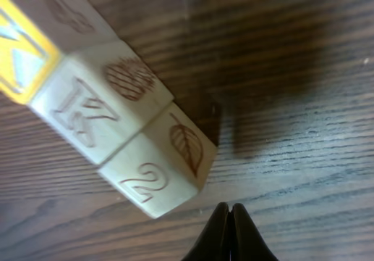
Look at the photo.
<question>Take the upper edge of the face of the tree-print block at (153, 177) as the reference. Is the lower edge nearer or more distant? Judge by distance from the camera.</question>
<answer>more distant</answer>
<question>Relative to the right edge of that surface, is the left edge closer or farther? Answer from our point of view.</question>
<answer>farther</answer>
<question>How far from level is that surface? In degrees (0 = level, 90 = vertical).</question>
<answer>10 degrees</answer>
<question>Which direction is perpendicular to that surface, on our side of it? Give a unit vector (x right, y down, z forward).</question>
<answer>[-0.20, 0.36, -0.91]</answer>
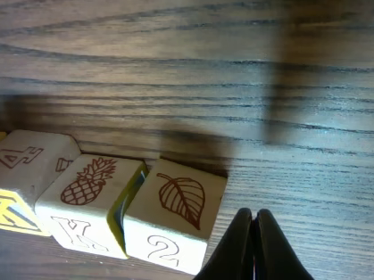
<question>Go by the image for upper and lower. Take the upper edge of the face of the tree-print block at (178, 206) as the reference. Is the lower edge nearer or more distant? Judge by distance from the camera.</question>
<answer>nearer</answer>
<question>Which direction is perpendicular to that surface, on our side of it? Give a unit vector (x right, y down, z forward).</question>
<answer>[0.08, -0.69, -0.72]</answer>
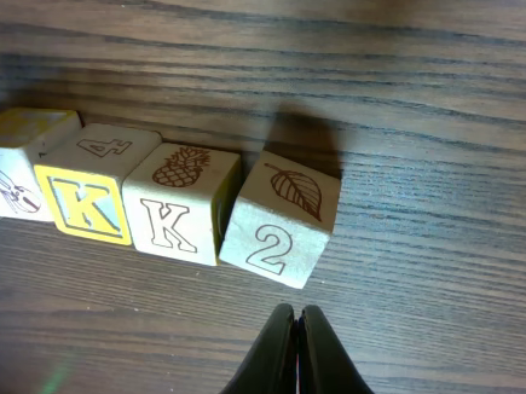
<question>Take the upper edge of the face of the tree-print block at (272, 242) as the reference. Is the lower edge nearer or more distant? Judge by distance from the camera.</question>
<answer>more distant</answer>
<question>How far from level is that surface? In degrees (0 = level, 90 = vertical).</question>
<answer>1 degree</answer>
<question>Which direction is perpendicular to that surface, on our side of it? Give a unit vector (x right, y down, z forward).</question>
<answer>[-0.26, 0.58, -0.77]</answer>
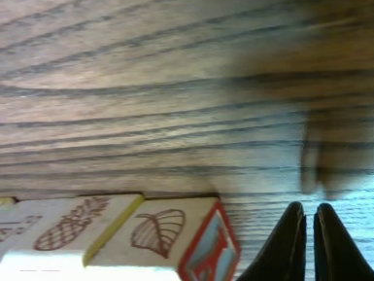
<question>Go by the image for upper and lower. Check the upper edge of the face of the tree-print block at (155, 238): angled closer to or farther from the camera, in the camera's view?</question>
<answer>farther</answer>
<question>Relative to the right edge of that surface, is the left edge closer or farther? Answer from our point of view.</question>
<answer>farther</answer>
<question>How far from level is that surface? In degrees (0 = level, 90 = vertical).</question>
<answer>88 degrees</answer>
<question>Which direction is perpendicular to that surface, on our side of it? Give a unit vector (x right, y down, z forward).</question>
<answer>[-0.30, -0.88, -0.38]</answer>
